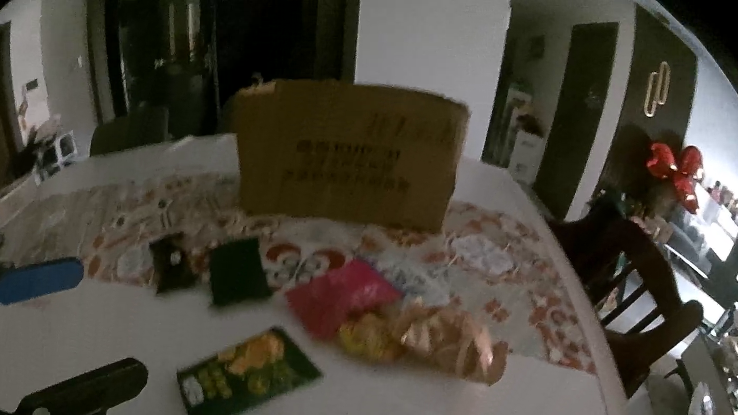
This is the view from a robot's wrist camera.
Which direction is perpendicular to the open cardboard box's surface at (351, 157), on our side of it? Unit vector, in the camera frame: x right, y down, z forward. x=-0.07, y=0.46, z=-0.89
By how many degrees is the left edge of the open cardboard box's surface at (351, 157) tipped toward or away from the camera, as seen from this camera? away from the camera by 7 degrees
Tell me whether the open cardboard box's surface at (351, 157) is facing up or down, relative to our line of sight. down
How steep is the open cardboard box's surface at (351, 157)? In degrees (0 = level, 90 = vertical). 88 degrees
